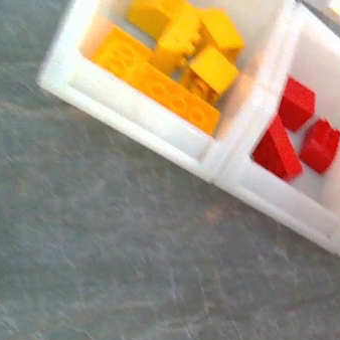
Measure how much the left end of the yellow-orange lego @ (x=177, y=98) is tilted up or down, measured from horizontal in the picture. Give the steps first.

Ends: left (x=133, y=69); right (x=217, y=125)
Result: 34 degrees up.

